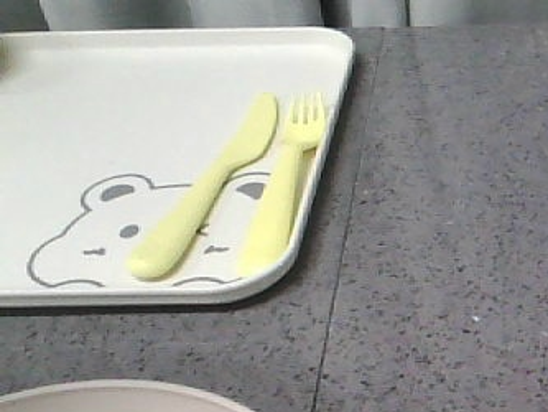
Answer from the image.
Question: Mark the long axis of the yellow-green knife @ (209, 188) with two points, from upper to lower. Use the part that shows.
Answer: (279, 100) and (138, 278)

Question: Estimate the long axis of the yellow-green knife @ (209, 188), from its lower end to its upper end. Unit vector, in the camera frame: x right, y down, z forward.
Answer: [0.37, -0.55, 0.75]

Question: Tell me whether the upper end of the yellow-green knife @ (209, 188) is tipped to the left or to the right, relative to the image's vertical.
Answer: Right

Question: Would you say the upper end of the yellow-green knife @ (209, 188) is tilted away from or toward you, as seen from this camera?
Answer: Away

